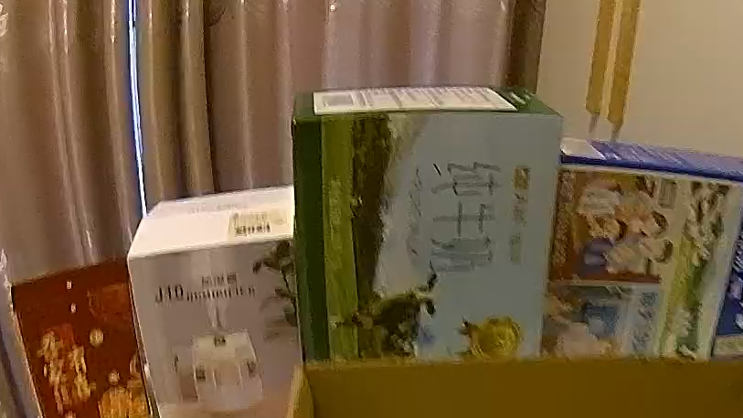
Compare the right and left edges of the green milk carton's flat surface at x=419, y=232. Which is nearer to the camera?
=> the left edge
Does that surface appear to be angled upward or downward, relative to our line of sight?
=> downward
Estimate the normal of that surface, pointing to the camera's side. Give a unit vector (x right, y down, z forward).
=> x=0.10, y=0.33, z=-0.94
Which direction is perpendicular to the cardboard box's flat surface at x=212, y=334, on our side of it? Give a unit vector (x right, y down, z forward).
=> x=0.08, y=0.32, z=-0.95
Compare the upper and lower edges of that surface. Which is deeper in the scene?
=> the lower edge
